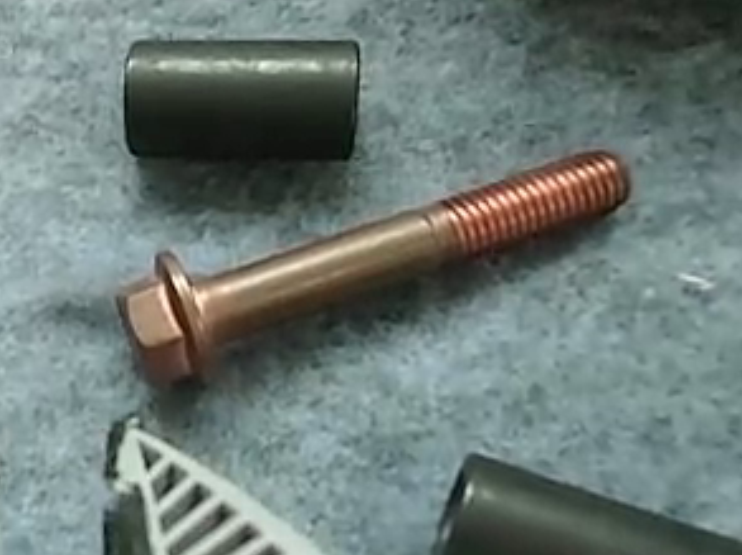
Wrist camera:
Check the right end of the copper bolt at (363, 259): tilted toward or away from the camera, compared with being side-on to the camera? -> Away.
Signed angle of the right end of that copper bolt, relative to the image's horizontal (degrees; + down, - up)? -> -18
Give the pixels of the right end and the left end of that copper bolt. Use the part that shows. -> (626, 171) and (129, 336)
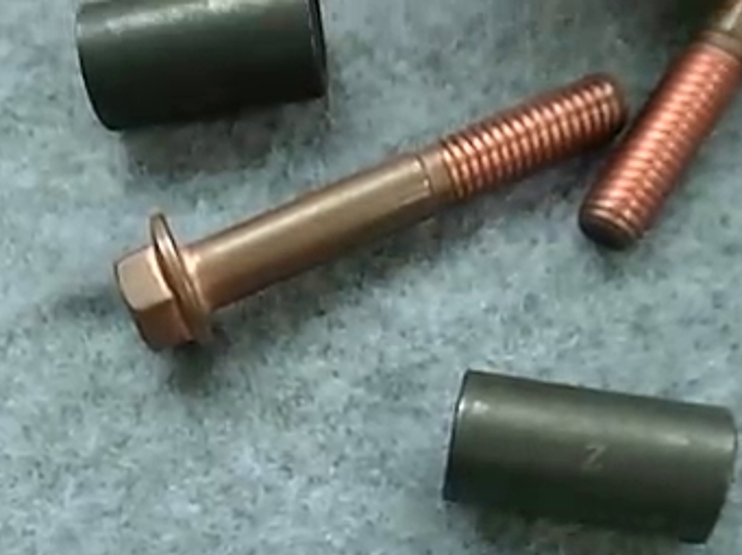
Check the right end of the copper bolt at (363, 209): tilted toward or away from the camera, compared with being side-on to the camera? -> Away.
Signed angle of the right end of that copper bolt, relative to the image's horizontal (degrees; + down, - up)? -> -24
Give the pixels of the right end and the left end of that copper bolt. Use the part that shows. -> (622, 95) and (129, 311)
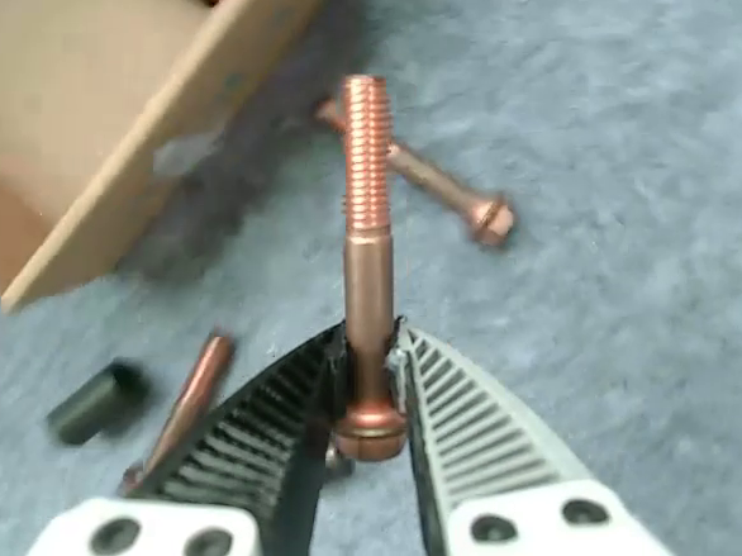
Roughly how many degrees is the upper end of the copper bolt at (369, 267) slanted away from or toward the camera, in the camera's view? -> Toward by 5°.
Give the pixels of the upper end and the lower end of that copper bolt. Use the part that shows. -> (367, 76) and (371, 460)
